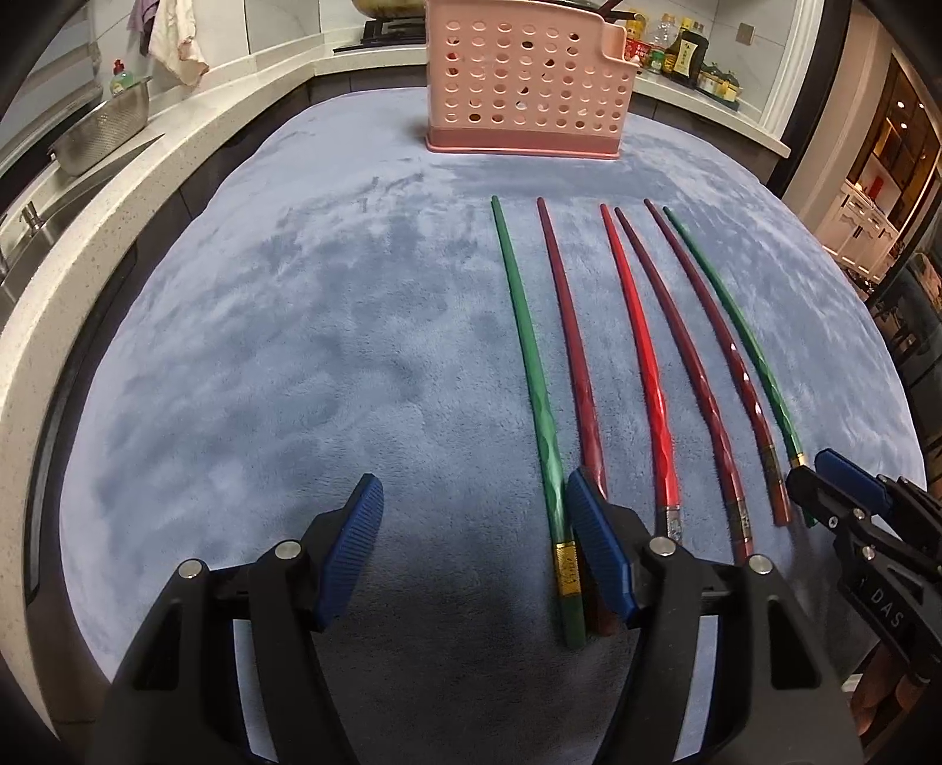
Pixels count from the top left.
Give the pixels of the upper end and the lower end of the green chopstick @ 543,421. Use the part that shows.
493,196 and 575,648
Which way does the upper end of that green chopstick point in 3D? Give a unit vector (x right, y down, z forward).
(-0.08, -0.86, 0.50)
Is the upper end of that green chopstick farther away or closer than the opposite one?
Farther away.
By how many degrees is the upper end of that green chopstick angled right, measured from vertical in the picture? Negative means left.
-10
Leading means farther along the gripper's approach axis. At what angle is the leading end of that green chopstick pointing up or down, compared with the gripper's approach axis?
44° up.
